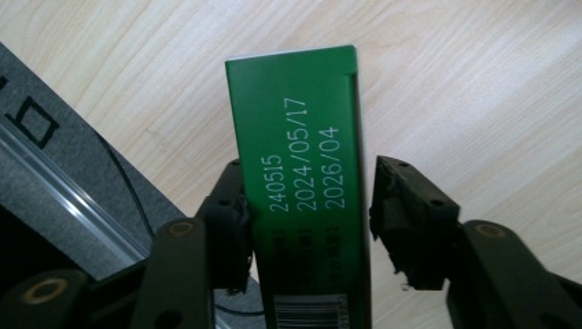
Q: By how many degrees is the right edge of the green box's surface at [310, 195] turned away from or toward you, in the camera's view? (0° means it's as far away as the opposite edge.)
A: 0 degrees
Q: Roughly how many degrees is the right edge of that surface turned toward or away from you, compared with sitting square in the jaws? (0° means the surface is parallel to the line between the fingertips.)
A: 3 degrees toward
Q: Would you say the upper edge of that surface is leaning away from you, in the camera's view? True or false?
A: false
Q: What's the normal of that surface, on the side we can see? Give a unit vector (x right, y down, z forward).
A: x=-0.06, y=0.25, z=-0.97
